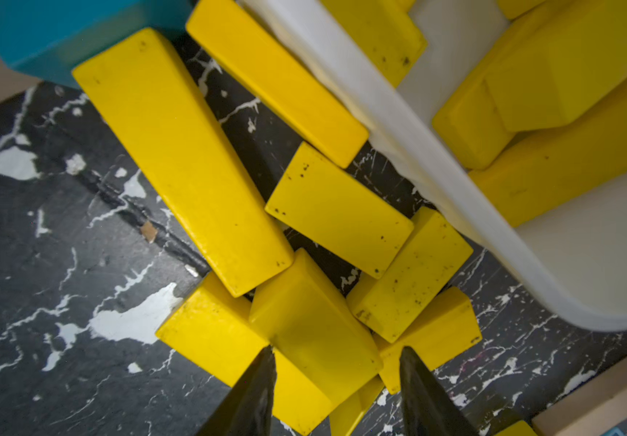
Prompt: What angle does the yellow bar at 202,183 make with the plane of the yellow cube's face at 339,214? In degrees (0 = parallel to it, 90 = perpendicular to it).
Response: 1°.

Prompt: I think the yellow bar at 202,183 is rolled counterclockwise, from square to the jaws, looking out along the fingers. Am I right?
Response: Yes.

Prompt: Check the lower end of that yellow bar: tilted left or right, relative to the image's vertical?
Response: Right.

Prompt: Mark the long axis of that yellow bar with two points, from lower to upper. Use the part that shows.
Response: 268,282 and 107,40

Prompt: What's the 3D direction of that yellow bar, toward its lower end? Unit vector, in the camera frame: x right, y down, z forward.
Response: (0.48, 0.84, 0.26)

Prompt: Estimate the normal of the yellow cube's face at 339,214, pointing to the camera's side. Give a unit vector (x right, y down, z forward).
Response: (0.06, 0.28, -0.96)

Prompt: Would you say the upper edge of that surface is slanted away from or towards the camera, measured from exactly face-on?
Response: Towards.

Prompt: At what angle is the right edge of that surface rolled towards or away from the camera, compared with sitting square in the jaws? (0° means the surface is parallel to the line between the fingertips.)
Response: 9° away.

